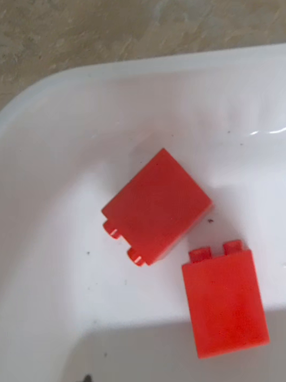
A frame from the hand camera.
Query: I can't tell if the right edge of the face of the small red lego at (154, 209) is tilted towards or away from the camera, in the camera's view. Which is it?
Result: Towards
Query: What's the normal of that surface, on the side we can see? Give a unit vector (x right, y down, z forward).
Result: [-0.22, -0.08, -0.97]
